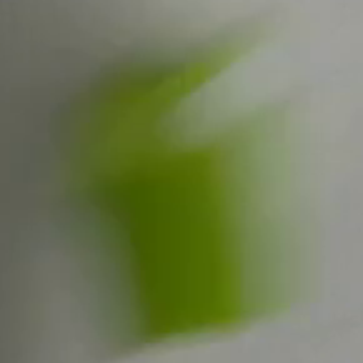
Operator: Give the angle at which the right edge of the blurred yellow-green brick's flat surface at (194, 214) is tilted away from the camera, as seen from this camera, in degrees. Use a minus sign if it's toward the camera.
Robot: 3
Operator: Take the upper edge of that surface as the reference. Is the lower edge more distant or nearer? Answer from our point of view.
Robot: More distant.
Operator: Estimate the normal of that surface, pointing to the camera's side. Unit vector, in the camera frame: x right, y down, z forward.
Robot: (0.04, 0.49, -0.87)
